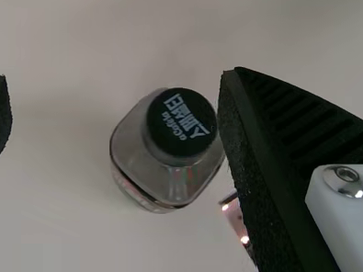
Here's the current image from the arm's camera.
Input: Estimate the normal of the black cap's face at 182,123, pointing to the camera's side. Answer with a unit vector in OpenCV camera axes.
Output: x=0.17, y=-0.25, z=-0.95
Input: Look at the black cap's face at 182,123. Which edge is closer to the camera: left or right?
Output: left
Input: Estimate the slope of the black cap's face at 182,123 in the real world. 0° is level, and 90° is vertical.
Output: 1°
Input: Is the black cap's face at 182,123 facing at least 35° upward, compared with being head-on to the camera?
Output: no
